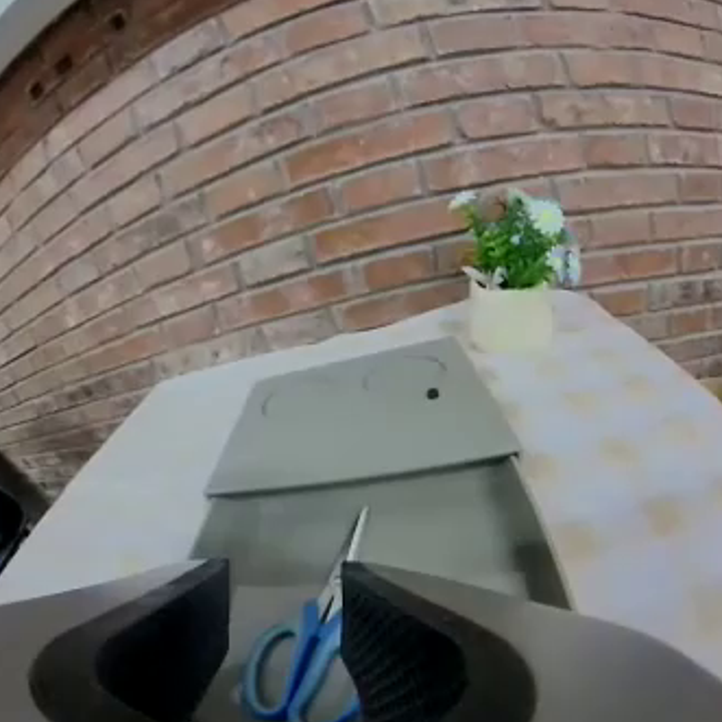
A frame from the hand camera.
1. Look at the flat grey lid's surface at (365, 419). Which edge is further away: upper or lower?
The upper edge.
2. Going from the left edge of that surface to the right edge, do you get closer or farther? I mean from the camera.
Closer.
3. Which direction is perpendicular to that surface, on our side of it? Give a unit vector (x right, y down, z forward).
[-0.24, -0.86, -0.45]
